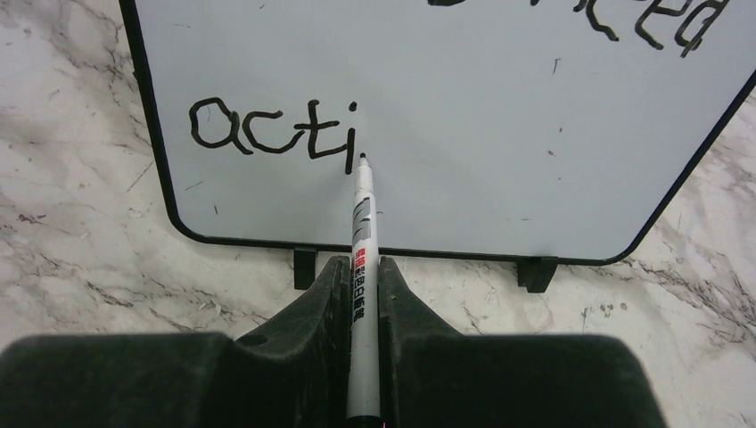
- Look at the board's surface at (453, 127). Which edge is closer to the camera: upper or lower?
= The upper edge
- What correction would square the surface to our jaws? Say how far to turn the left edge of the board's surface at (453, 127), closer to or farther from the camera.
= Turn it 4 degrees farther from the camera
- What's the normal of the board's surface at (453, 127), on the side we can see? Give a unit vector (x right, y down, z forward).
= (0.06, 0.61, -0.79)
